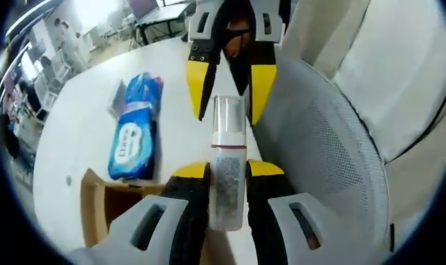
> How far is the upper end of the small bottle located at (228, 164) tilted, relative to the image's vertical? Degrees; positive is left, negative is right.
-2
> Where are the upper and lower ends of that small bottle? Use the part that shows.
(230, 96) and (226, 230)
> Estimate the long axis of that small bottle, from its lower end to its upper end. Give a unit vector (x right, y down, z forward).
(0.04, -0.99, 0.12)
